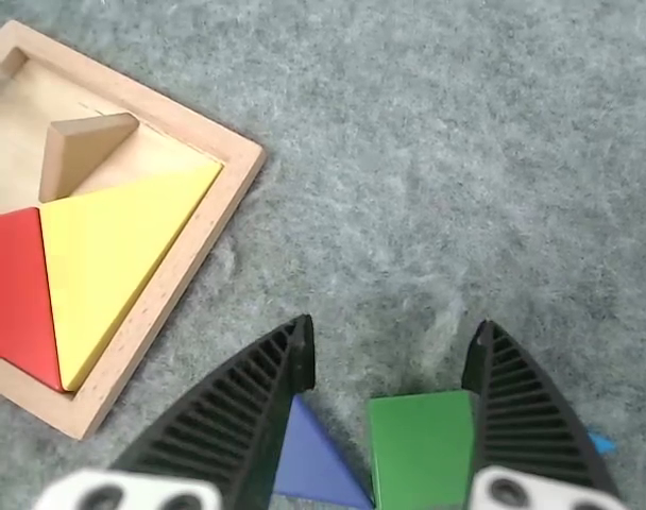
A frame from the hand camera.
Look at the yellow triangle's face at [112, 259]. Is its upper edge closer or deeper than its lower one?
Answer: deeper
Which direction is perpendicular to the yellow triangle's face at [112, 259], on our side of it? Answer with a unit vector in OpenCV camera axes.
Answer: (-0.02, -0.20, -0.98)
